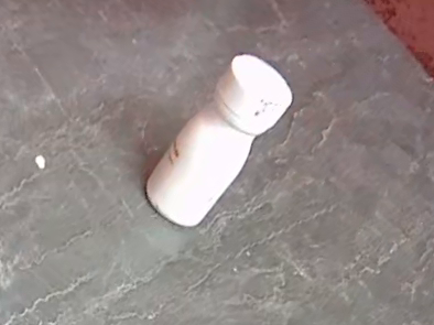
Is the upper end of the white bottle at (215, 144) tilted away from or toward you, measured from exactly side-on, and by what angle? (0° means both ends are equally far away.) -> toward me by 25°
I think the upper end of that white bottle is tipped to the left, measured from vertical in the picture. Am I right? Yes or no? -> no
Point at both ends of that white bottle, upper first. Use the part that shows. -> (273, 67) and (162, 214)
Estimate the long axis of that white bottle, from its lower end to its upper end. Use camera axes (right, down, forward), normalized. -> (0.57, -0.70, -0.43)
